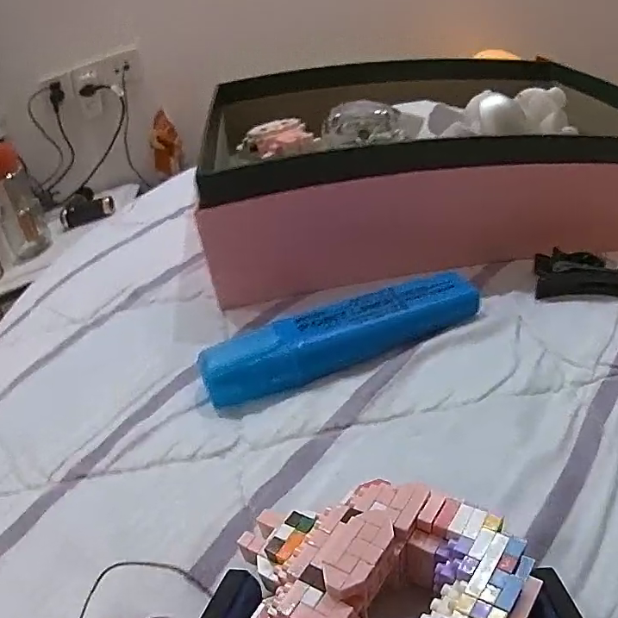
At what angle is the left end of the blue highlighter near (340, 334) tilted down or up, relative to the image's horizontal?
down by 20°
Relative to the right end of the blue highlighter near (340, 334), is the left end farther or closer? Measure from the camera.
closer
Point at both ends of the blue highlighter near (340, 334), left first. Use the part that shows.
(204, 386) and (477, 288)
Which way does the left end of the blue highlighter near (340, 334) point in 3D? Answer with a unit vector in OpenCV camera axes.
x=-0.91, y=0.31, z=-0.27
